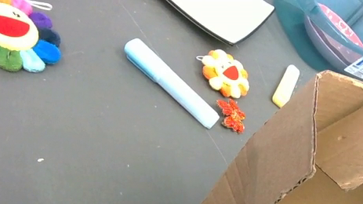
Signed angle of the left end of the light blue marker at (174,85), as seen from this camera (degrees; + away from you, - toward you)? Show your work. Ends: left (127,42); right (215,122)
Axis, right to left (right, down, forward): (-0.75, -0.66, 0.10)
Result: 9
